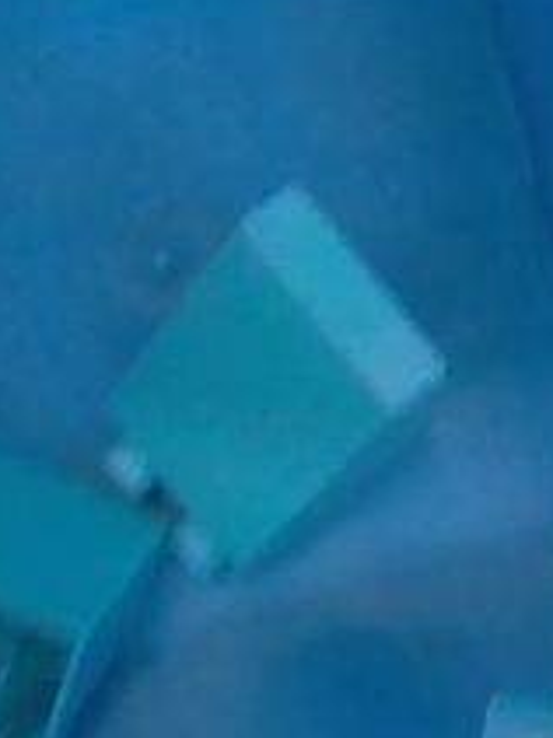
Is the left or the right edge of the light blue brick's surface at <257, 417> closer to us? Right.
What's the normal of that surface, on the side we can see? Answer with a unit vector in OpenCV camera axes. [-0.63, 0.30, -0.72]
